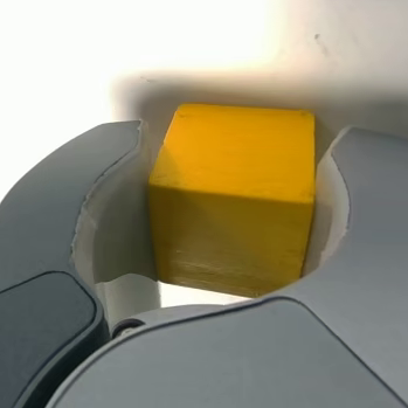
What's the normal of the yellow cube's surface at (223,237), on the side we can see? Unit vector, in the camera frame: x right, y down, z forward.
x=-0.16, y=0.64, z=-0.75
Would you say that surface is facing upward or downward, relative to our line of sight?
Down.
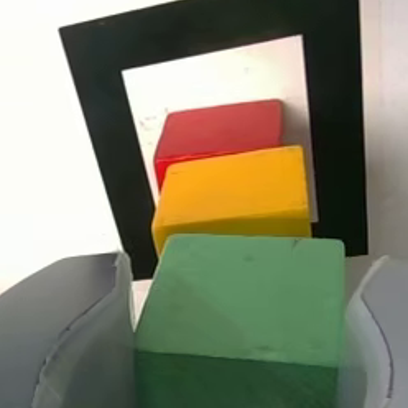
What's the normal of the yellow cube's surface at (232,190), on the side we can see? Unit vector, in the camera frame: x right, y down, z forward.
x=-0.19, y=-0.86, z=-0.48
